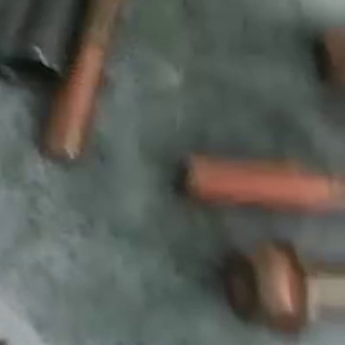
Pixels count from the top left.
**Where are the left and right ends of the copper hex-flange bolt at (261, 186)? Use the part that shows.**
(184, 180) and (344, 192)

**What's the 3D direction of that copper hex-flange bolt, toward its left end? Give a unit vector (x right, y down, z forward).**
[-0.95, -0.05, -0.30]

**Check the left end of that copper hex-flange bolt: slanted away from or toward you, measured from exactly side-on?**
Toward me

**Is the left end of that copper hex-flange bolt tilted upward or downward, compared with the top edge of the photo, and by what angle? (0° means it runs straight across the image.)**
4 degrees upward

